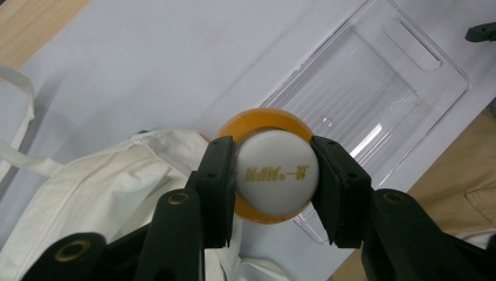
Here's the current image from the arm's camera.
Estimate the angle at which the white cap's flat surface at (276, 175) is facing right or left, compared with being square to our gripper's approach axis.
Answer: 1° right
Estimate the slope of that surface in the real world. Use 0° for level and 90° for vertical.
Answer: 4°
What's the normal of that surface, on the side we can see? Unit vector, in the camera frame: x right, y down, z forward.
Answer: [0.02, 0.03, -1.00]
